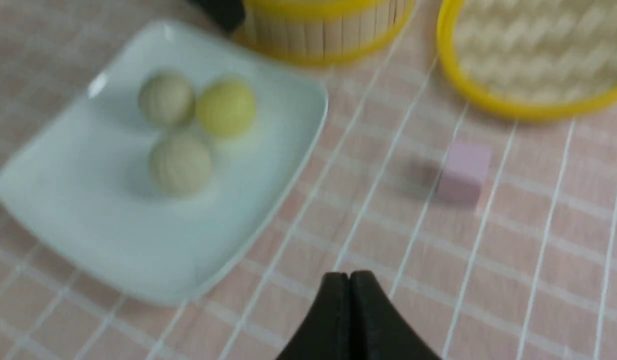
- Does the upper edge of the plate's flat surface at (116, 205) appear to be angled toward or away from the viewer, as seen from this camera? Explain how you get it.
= Normal (right, down, forward): [-0.08, -0.53, -0.84]
Result: Away from the viewer.
